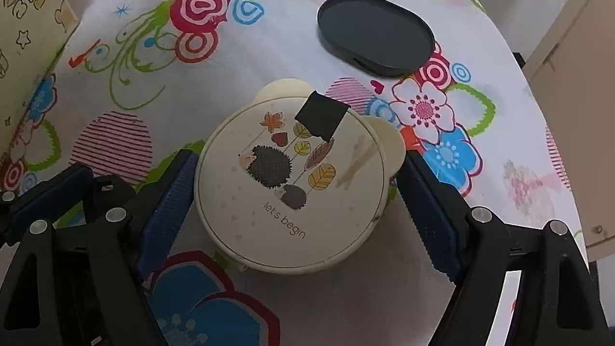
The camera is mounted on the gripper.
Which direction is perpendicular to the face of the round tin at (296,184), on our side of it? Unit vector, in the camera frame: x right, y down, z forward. (-0.10, -0.39, -0.92)
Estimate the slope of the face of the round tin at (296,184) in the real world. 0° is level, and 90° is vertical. 10°
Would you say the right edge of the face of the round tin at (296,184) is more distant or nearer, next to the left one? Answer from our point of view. nearer
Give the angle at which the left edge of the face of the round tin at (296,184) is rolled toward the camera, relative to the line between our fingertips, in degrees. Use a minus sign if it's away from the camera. -8
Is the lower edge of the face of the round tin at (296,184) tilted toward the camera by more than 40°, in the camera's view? no
